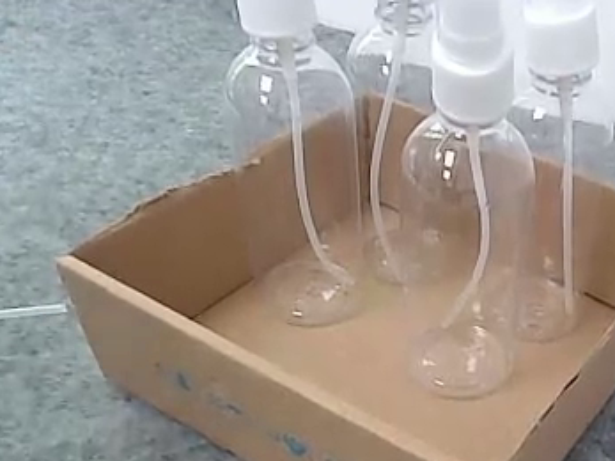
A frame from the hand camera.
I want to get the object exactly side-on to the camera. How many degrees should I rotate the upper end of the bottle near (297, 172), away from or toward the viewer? Turn it 39 deg away from the viewer
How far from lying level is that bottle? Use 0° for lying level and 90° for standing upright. 83 deg
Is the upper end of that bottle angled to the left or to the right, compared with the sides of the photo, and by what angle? 7 deg to the left
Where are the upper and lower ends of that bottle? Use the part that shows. (276, 0) and (316, 324)
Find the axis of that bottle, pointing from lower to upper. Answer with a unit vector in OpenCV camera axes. (-0.06, -0.75, -0.66)
